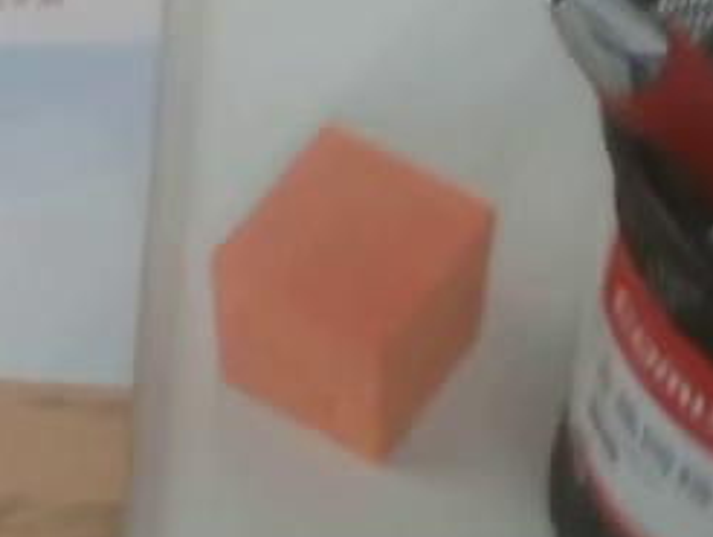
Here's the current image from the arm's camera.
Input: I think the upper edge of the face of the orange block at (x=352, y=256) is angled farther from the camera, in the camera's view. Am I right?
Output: yes
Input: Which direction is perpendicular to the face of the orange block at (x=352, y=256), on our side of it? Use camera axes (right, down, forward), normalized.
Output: [-0.07, -0.56, -0.82]
